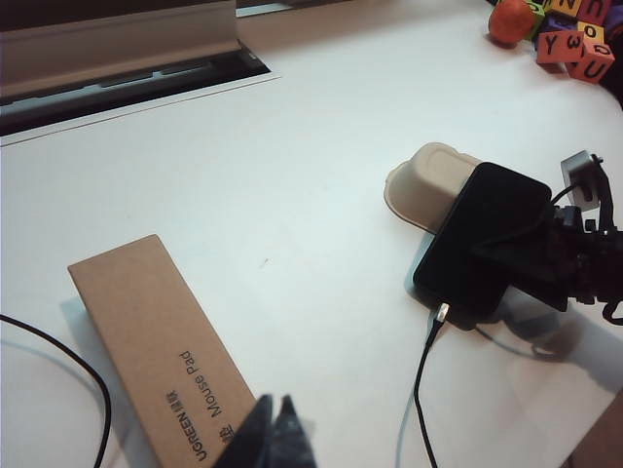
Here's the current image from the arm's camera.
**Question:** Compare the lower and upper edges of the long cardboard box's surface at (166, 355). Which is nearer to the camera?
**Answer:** Lower

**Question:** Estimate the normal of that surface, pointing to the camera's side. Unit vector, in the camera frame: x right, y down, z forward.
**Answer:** (0.17, -0.60, -0.78)

